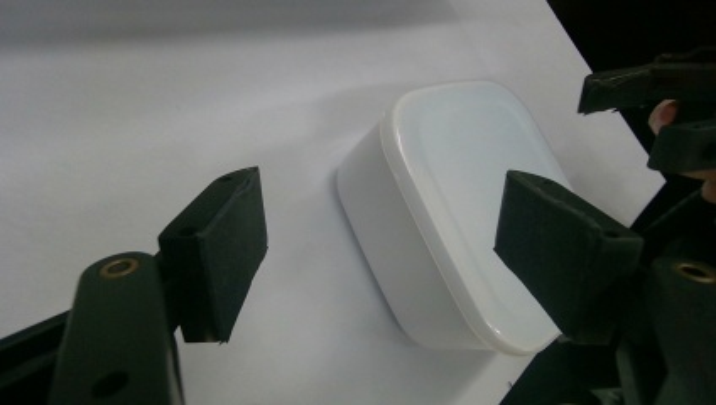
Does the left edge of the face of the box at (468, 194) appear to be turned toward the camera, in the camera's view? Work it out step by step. Normal (right, down, forward): x=0.50, y=-0.34, z=-0.79
Result: yes
